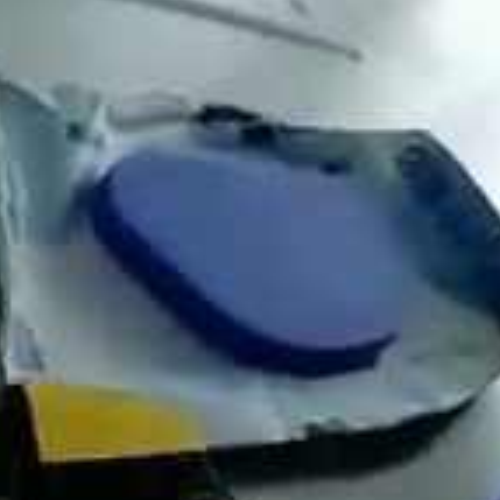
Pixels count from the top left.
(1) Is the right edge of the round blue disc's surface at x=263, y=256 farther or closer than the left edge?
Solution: farther
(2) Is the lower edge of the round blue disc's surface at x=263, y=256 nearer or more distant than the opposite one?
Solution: nearer
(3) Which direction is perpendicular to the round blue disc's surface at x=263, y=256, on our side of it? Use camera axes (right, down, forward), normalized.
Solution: x=0.52, y=-0.67, z=-0.53
